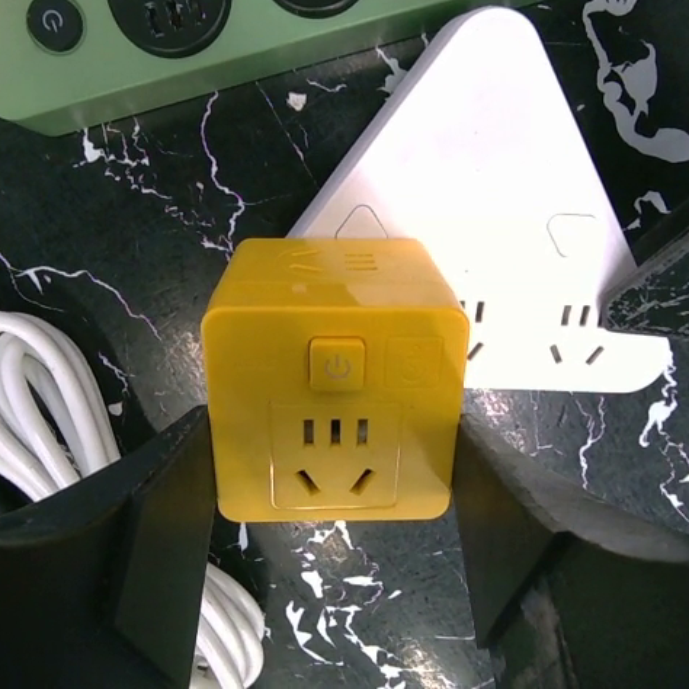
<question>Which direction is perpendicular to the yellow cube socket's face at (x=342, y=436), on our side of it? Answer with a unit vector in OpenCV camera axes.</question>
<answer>(0.01, 0.41, -0.91)</answer>
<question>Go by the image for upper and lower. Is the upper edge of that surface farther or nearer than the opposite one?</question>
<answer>nearer</answer>
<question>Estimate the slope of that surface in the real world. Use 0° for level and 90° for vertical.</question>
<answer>12°</answer>
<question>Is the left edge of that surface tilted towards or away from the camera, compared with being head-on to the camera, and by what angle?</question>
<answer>1° towards</answer>
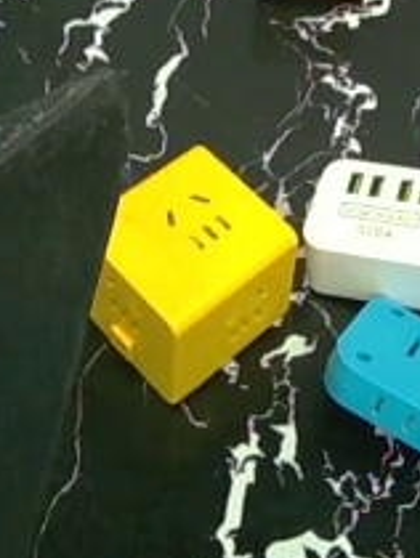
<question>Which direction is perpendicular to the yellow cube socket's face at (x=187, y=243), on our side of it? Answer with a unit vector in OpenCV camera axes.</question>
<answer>(0.03, -0.52, -0.86)</answer>
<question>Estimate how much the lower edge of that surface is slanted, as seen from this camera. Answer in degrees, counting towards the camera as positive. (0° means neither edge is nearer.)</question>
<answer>33</answer>
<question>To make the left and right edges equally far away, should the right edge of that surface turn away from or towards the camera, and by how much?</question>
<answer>turn it 1° towards the camera</answer>
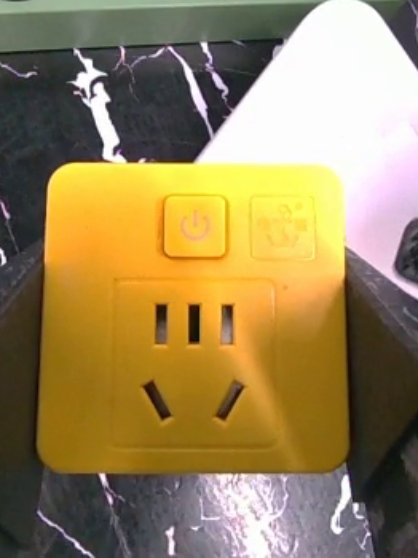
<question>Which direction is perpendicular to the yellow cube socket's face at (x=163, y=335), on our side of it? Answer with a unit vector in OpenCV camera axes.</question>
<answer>(0.04, -0.03, -1.00)</answer>
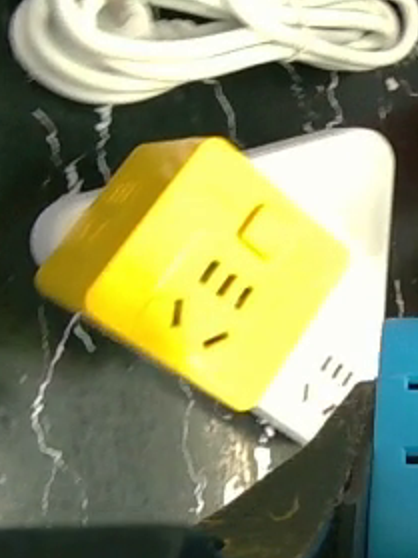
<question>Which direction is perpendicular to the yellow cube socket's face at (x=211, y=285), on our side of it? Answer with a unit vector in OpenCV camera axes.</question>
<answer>(0.38, 0.13, -0.92)</answer>
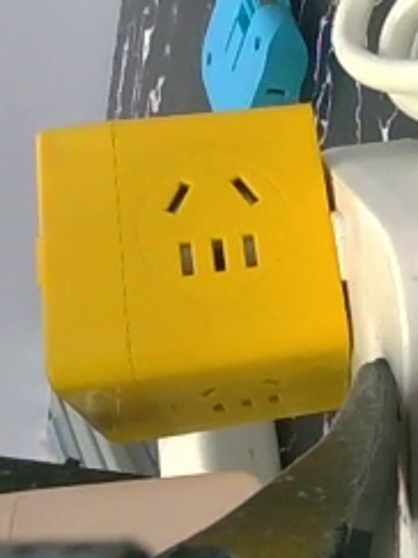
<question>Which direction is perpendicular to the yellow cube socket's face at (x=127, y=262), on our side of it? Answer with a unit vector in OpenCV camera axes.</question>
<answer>(-0.13, -0.39, -0.91)</answer>
